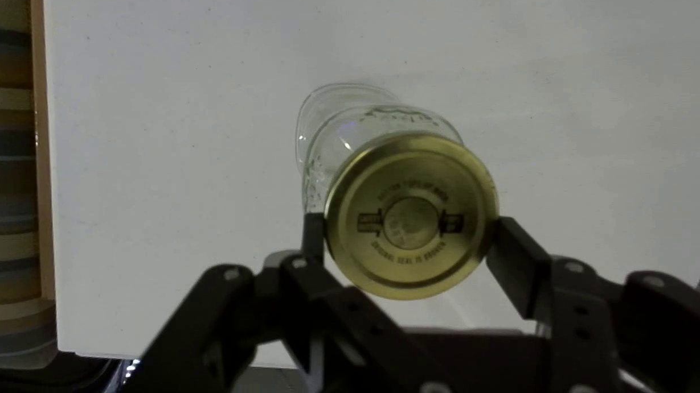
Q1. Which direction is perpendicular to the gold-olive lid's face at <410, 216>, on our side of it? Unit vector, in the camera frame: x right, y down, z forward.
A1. [0.07, 0.32, -0.95]

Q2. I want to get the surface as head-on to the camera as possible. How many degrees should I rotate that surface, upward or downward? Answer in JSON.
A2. {"turn": "up", "degrees": 22}

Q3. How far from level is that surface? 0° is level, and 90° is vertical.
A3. 5 deg

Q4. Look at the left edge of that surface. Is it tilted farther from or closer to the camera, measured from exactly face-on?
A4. Closer

